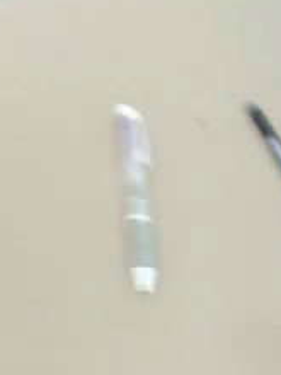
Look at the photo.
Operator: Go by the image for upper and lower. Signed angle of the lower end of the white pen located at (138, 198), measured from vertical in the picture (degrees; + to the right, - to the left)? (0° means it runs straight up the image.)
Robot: 3
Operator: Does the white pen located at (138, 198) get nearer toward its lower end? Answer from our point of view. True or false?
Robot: True.
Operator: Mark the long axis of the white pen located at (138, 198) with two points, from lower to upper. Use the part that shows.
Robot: (141, 292) and (131, 103)
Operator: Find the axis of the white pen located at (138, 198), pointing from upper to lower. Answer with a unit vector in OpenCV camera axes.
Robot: [0.04, 0.90, -0.43]
